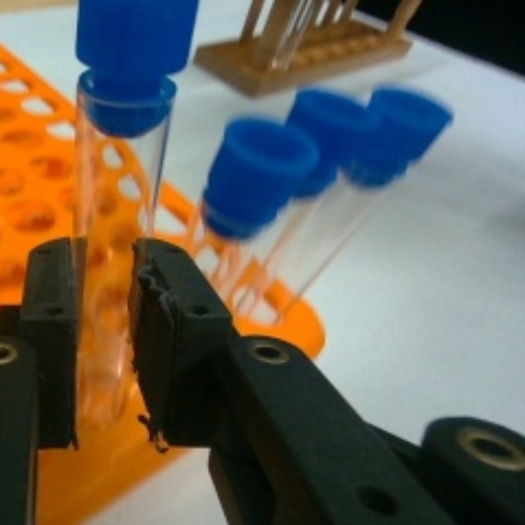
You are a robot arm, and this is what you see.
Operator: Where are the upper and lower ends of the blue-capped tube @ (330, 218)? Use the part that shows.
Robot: (429, 97) and (249, 319)
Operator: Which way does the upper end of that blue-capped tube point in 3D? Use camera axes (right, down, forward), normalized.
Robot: (0.43, -0.63, -0.65)
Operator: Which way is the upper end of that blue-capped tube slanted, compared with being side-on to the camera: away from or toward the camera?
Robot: Toward.
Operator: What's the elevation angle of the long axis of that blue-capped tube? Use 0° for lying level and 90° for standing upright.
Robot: 86°.
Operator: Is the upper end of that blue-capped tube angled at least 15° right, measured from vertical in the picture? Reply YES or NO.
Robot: YES
